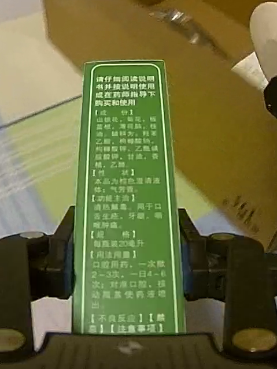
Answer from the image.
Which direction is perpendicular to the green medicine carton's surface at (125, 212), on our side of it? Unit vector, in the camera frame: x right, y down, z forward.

x=0.02, y=-0.47, z=-0.88

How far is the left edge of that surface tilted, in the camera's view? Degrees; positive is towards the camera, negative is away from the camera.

0

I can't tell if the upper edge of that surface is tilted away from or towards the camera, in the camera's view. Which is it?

Away from the camera.

